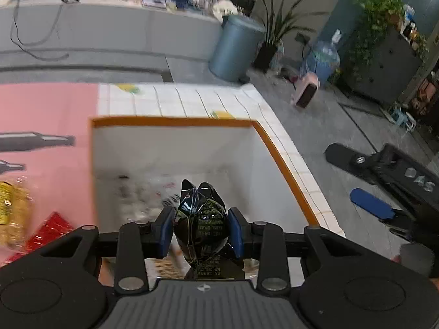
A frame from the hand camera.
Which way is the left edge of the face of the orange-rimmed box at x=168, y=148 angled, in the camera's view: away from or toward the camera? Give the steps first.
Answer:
Normal (right, down, forward): x=0.37, y=0.77, z=-0.52
Result: toward
